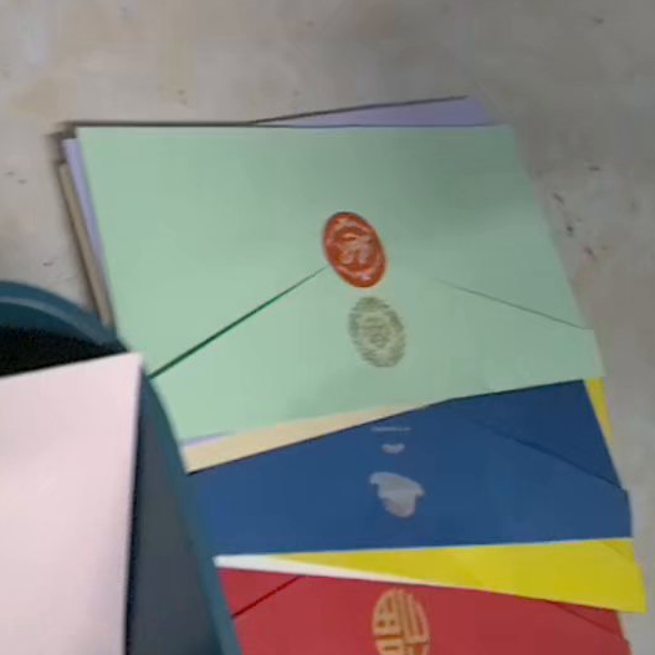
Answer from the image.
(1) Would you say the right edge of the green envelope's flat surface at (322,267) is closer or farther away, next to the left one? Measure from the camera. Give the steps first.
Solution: Normal (right, down, forward): x=0.61, y=-0.28, z=-0.74
Result: farther away
